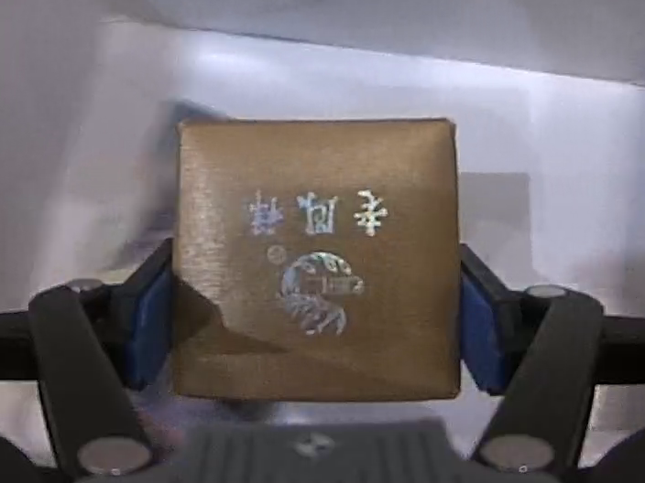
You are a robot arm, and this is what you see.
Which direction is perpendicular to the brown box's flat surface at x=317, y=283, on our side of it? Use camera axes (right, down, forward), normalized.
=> (-0.09, 0.06, -0.99)
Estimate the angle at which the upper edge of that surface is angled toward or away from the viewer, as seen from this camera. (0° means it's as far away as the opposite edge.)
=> 7° toward
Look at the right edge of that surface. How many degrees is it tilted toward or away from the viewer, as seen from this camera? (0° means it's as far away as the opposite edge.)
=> 6° toward
